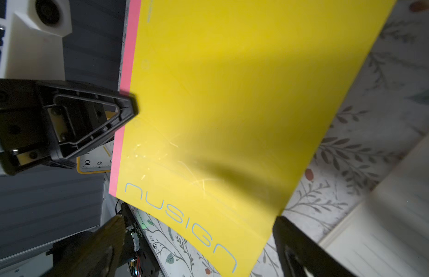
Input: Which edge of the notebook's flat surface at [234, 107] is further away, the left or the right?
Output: left
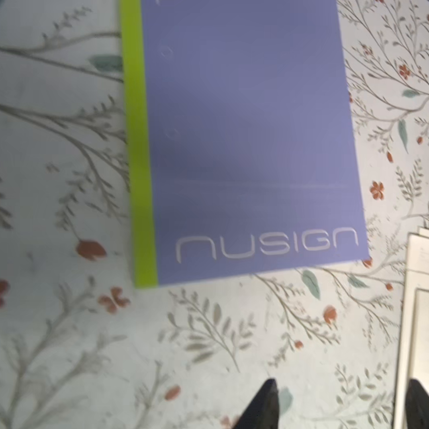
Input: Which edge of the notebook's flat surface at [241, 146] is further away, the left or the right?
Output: right
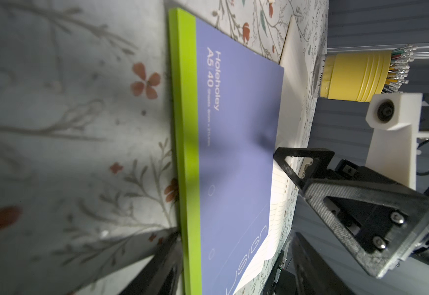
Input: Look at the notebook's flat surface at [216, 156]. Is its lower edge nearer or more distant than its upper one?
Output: more distant
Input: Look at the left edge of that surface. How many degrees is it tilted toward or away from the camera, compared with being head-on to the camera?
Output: 55° toward
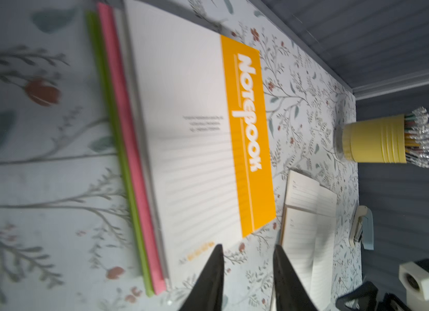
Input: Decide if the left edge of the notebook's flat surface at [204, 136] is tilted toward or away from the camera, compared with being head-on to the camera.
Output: toward
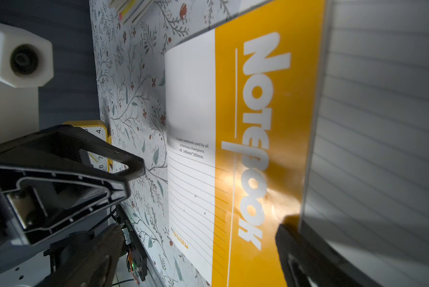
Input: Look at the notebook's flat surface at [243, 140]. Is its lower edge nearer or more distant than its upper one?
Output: more distant
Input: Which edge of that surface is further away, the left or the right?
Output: left
